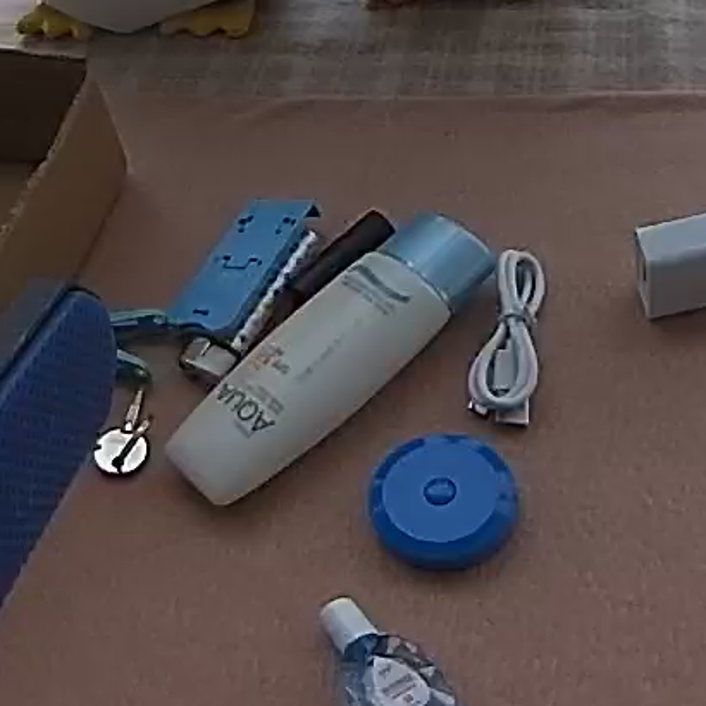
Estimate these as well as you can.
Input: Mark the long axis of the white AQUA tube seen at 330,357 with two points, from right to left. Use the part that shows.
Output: 470,228 and 189,484
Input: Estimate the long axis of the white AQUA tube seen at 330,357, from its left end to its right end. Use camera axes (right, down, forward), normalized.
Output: x=0.71, y=-0.66, z=0.25
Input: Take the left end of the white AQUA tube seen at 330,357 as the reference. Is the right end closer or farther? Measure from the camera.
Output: farther
